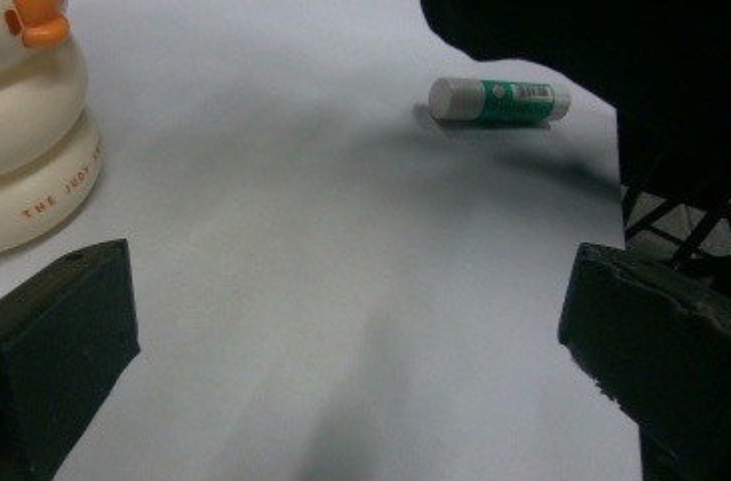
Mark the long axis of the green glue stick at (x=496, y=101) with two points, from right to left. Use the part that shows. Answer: (x=570, y=103) and (x=429, y=99)
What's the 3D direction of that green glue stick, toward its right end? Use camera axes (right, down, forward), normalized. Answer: (0.92, -0.06, 0.38)
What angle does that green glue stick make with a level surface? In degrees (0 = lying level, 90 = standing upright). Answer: 2°.
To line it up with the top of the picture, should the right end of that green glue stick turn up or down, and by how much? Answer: Turn it 2° up.
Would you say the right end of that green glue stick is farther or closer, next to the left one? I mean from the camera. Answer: Farther.
